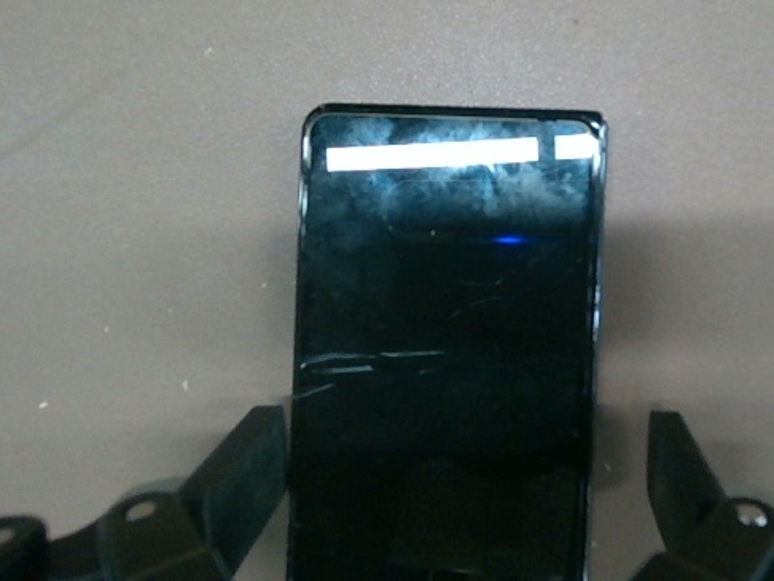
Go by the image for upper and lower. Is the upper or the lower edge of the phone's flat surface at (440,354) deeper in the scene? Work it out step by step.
Normal (right, down, forward): x=-0.20, y=0.15, z=-0.97
Result: lower
